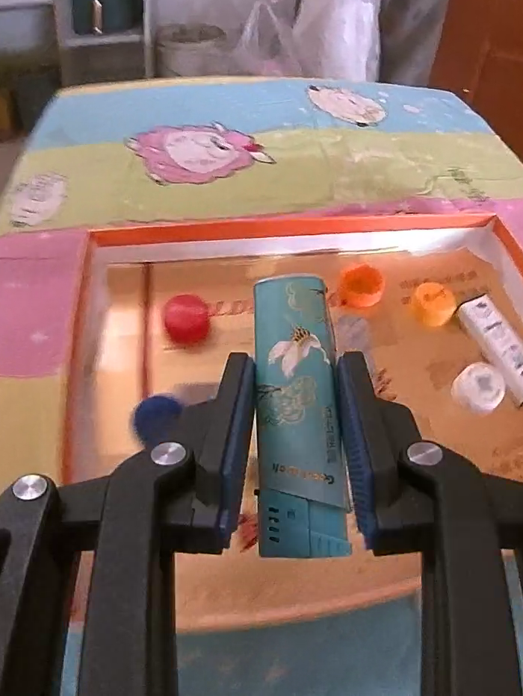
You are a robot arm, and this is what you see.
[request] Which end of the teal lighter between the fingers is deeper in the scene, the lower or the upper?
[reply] The upper end.
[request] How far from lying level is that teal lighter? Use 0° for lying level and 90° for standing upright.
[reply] 10°.
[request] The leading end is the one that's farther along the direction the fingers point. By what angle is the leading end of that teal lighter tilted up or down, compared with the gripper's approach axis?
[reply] Up by 38°.
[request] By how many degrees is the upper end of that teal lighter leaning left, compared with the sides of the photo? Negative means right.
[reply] 2
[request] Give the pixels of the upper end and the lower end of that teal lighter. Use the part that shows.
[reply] (291, 275) and (303, 558)
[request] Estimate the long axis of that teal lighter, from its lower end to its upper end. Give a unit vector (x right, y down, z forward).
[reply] (0.00, -0.91, 0.41)
